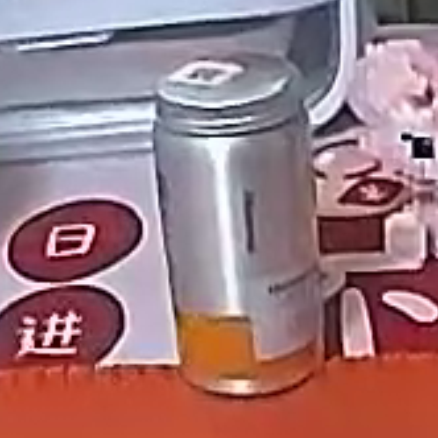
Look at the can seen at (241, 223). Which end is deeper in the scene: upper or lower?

the lower end

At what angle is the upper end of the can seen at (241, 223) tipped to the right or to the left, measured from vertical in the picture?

6° to the left

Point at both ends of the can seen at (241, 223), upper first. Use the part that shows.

(225, 54) and (258, 393)

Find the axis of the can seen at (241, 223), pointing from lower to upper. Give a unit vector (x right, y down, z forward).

[-0.10, -0.91, -0.41]

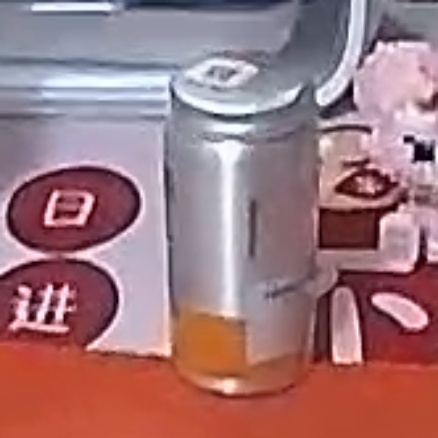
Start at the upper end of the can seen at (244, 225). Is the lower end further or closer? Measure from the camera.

further

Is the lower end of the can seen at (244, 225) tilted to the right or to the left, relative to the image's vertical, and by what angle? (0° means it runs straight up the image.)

0°

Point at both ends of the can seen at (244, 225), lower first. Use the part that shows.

(245, 394) and (244, 56)

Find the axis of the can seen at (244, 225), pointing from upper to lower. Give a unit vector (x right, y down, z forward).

[0.01, 0.89, 0.45]

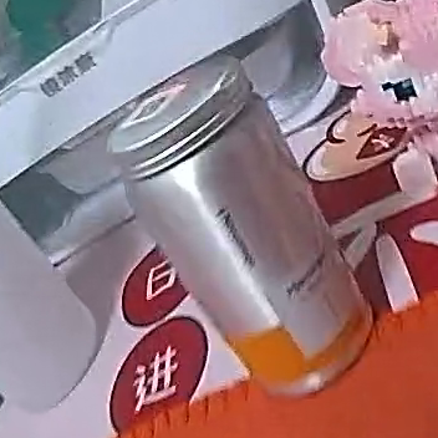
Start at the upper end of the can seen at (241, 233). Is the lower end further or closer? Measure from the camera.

further

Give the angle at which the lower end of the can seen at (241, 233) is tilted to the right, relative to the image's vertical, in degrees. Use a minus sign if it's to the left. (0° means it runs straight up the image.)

32

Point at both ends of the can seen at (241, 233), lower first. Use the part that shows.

(337, 375) and (155, 89)

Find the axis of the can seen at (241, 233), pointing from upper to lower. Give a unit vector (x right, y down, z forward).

[0.53, 0.76, 0.36]

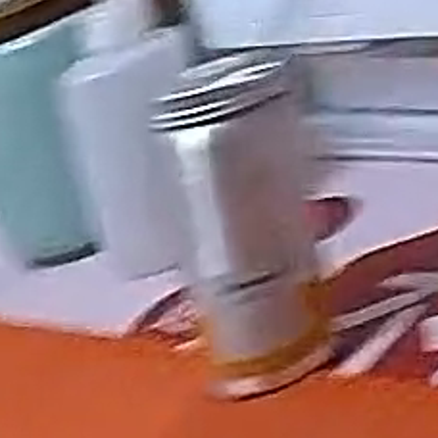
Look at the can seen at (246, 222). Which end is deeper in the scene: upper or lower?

the lower end

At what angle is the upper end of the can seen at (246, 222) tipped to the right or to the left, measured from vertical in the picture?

7° to the left

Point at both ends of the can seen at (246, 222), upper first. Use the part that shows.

(231, 55) and (271, 388)

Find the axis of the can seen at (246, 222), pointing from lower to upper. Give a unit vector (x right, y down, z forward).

[-0.19, -0.95, -0.26]

